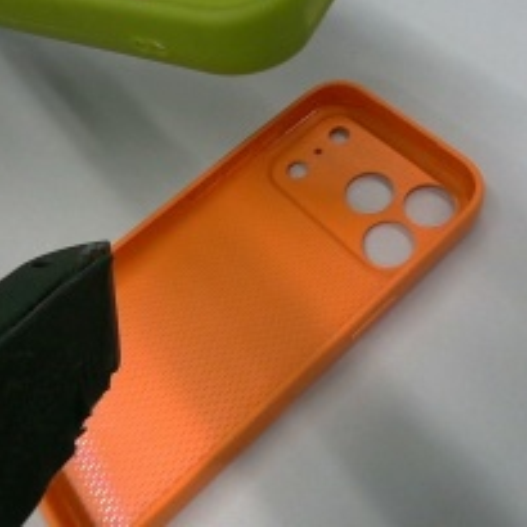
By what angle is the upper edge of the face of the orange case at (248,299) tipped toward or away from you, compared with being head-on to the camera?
away from me by 23°
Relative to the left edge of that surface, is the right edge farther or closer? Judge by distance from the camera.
closer
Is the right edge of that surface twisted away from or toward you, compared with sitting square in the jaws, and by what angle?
toward me by 8°
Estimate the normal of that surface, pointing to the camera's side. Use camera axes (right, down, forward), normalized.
(-0.23, -0.44, -0.87)
